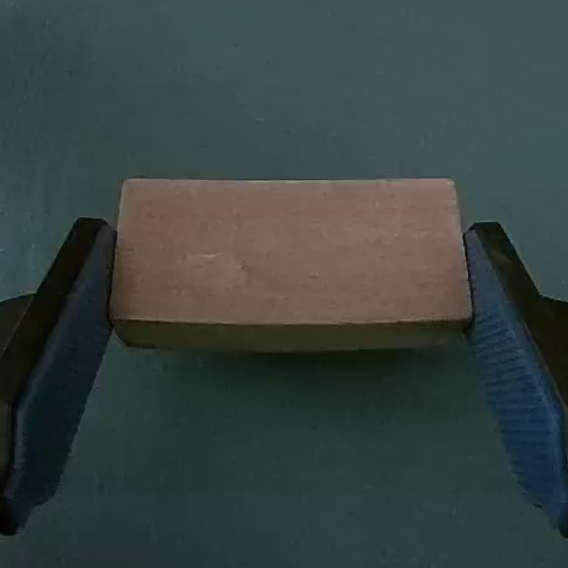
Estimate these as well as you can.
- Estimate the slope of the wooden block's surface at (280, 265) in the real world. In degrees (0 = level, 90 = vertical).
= 5 degrees.
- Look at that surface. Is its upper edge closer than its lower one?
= No.
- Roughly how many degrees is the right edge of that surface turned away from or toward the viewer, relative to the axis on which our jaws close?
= 1 degree toward the viewer.
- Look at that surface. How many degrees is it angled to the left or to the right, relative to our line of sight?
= 1 degree to the left.
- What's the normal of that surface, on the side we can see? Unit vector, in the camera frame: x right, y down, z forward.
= (-0.02, -0.36, -0.93)
